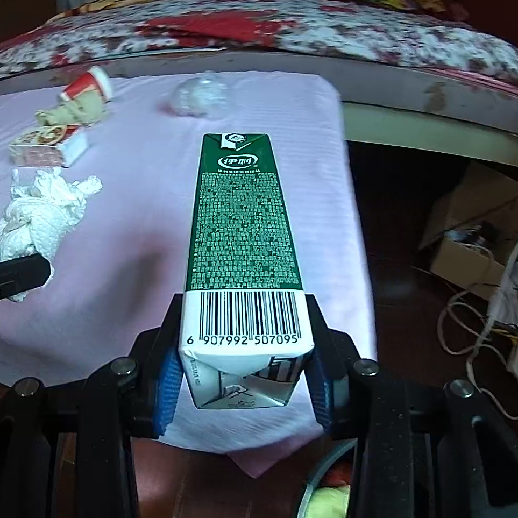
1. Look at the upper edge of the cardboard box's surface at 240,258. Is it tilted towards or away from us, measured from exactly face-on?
away
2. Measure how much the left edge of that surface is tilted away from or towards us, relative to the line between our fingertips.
away by 1°
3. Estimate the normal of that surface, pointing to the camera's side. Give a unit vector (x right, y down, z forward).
(0.02, -0.61, -0.79)
